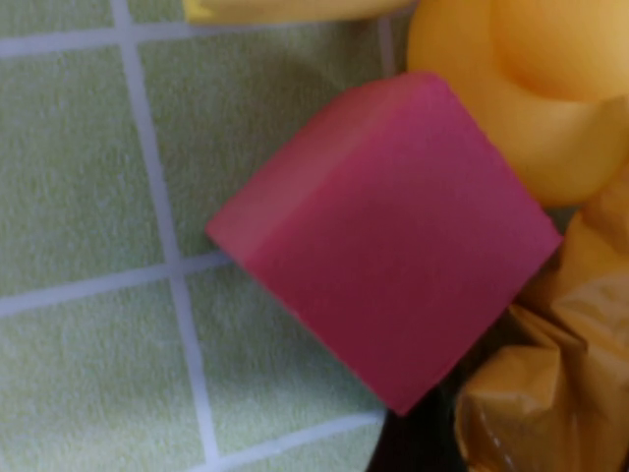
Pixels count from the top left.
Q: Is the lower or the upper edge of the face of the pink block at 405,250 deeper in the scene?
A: The lower edge
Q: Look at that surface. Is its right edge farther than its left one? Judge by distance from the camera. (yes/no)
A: Yes
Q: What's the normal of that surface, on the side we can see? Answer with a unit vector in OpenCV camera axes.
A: x=0.31, y=0.11, z=-0.94
